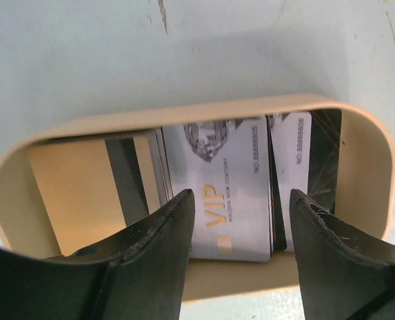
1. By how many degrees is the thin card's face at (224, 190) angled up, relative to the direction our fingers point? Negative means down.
32
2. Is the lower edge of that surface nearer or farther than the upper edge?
farther
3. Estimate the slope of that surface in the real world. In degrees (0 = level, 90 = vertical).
5°
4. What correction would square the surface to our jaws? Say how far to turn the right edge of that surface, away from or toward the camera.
0°
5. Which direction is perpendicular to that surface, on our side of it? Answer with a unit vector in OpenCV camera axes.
(-0.15, 0.31, -0.94)
